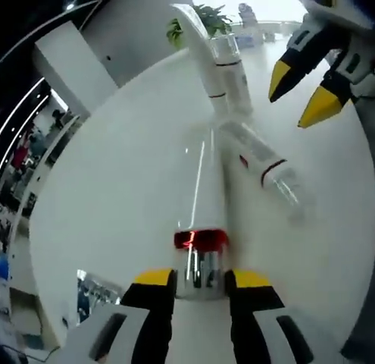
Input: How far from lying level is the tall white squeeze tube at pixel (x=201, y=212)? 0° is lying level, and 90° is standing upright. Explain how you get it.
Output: Ends: lower (x=198, y=300); upper (x=203, y=125)
Axis, upper to lower (right, down, forward): [-0.07, 0.82, -0.57]
Up: [-0.40, -0.53, -0.75]
Result: 2°
